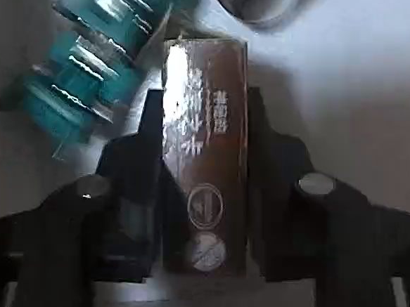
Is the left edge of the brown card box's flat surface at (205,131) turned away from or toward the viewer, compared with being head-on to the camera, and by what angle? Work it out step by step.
Normal (right, down, forward): (0.09, 0.06, -0.99)
Result: 5° toward
